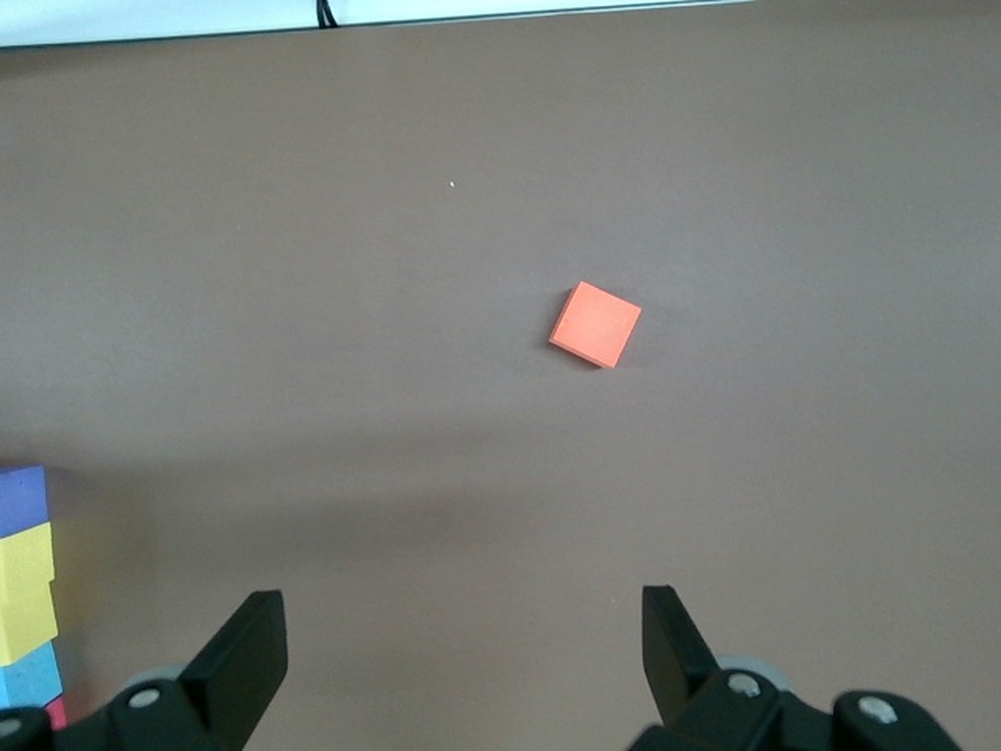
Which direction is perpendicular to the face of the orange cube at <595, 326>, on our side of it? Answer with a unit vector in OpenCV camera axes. x=-0.07, y=0.06, z=-1.00
